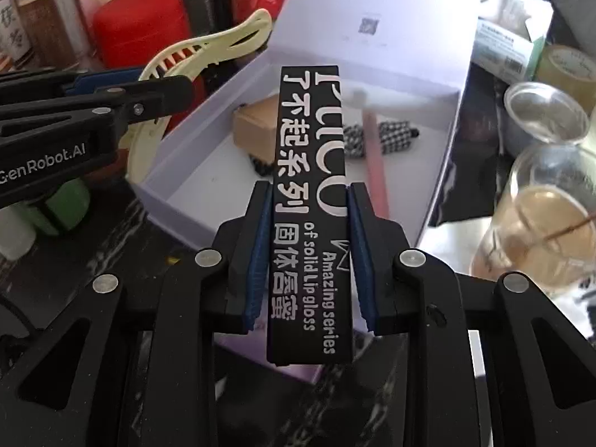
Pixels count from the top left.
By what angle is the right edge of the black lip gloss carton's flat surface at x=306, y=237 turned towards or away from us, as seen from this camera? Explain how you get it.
Normal (right, down, forward): (-0.05, -0.36, -0.93)
Result: 2° towards
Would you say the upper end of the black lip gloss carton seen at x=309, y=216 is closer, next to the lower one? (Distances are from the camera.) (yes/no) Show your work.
Ends: upper x=309, y=65; lower x=310, y=365
Axis, lower to upper (right, down, forward): (0.01, -0.93, 0.36)
Result: no
